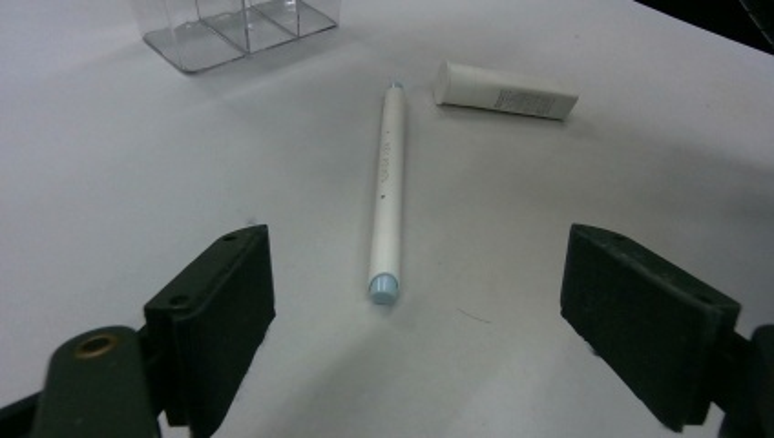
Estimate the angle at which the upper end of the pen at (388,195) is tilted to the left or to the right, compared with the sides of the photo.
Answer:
3° to the right
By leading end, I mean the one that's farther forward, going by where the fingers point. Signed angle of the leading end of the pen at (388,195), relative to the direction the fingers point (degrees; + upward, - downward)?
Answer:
32
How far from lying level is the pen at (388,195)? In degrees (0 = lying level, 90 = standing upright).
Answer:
0°
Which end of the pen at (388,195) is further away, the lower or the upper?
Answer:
The upper end
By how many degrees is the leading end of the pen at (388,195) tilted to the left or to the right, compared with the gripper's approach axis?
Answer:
3° to the right
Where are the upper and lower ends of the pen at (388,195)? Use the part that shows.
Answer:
(395,82) and (382,304)
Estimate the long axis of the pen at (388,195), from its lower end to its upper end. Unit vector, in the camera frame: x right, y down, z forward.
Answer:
x=0.04, y=-0.76, z=0.65
